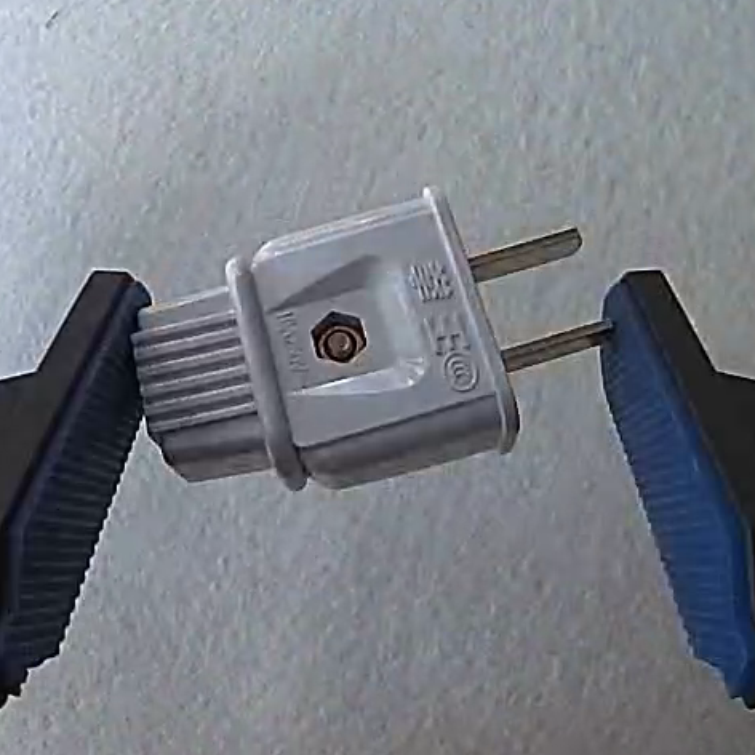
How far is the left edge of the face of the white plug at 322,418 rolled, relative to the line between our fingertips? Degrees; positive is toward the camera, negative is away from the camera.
-7

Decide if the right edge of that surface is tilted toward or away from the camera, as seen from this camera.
toward the camera

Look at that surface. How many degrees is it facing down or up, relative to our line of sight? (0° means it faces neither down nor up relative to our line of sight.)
up by 12 degrees

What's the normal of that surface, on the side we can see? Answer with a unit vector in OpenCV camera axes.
(-0.12, -0.24, -0.96)

